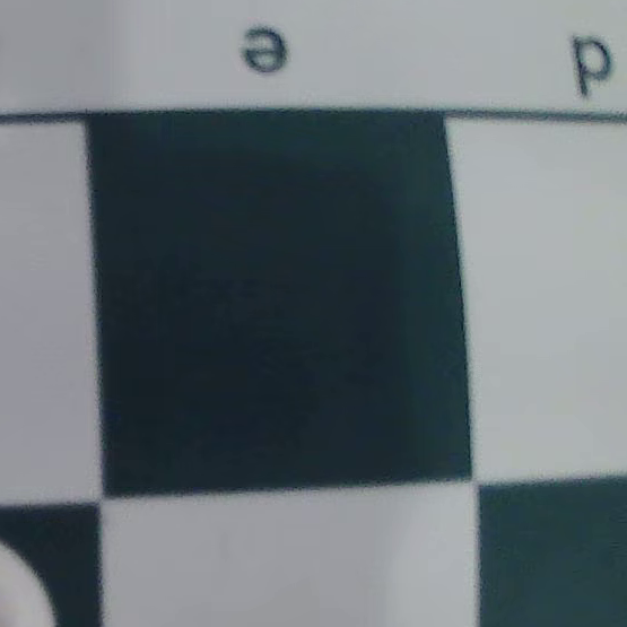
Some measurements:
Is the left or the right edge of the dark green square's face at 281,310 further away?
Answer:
the right edge
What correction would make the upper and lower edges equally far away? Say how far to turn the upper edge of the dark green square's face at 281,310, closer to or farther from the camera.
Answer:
turn it closer to the camera by 7°
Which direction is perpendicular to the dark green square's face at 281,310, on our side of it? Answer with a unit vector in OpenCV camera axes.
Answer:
(0.19, -0.12, -0.97)
